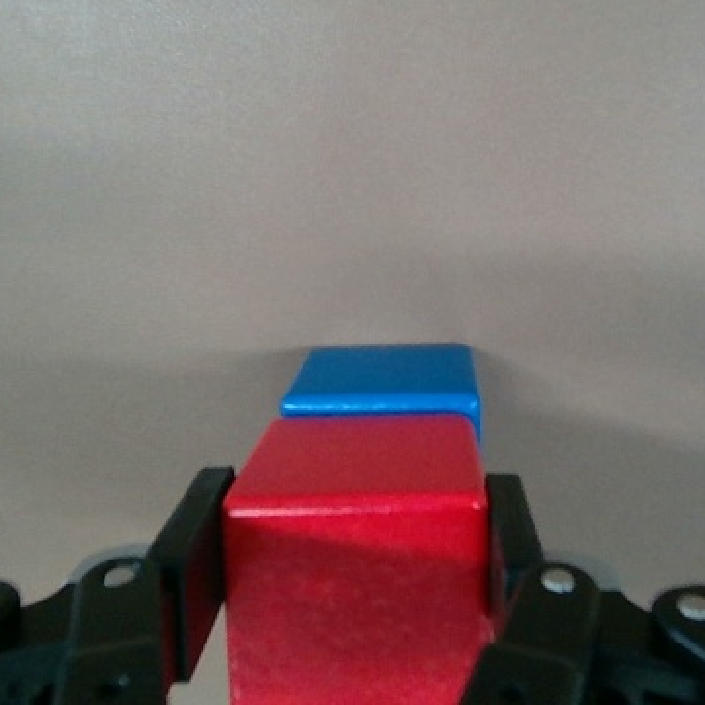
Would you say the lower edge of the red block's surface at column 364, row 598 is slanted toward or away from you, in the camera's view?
away from me

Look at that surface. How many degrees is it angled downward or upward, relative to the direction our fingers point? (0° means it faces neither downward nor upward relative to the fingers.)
upward by 2°

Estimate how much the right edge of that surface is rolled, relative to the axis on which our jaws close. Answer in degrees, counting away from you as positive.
1

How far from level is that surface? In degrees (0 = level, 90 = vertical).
3°

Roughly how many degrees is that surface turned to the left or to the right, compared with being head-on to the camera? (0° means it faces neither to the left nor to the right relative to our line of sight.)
to the left by 2°

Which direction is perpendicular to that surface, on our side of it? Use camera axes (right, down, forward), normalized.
[-0.06, 0.23, -0.97]

